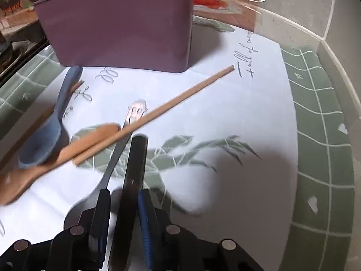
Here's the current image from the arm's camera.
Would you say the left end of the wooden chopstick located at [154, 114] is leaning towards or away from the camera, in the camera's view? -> Towards.
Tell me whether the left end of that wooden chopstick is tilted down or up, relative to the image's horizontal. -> Down.
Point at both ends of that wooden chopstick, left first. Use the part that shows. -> [74, 164] and [234, 66]
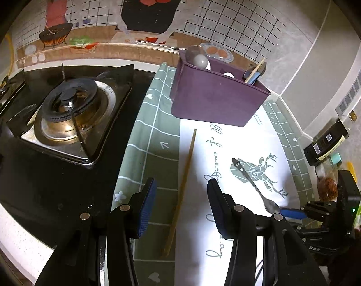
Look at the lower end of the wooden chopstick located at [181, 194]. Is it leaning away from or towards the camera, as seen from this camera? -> Towards.
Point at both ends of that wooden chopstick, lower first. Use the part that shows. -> [165, 257] and [195, 129]
